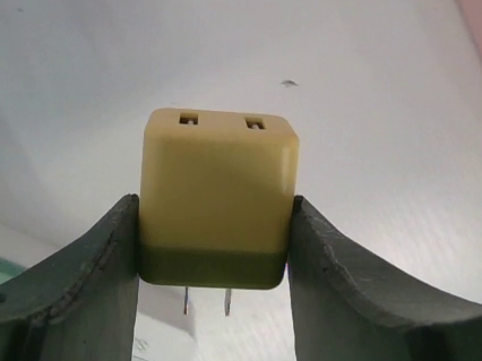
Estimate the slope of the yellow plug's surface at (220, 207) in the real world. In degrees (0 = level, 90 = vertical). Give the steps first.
Normal (right, down, forward): [0.05, 0.32, -0.95]
Up: [0.13, 0.20, -0.97]
Result: 9°.
